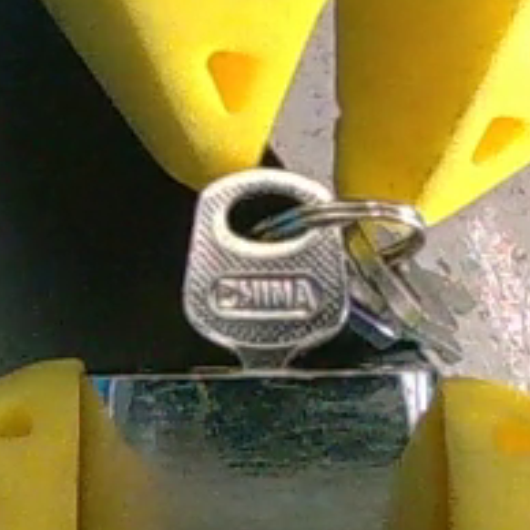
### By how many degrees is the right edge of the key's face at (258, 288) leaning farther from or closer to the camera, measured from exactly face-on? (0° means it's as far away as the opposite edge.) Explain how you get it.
Normal (right, down, forward): (-0.03, -0.19, -0.98)
Result: 2 deg closer.

